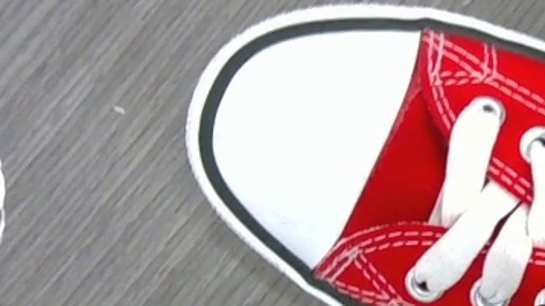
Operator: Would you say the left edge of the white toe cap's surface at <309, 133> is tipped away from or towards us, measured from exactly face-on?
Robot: Away.
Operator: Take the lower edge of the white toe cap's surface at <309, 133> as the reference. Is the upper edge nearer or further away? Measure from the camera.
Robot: Further away.
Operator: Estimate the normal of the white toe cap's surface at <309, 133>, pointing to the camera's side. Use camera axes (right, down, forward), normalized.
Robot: (-0.63, -0.18, -0.76)
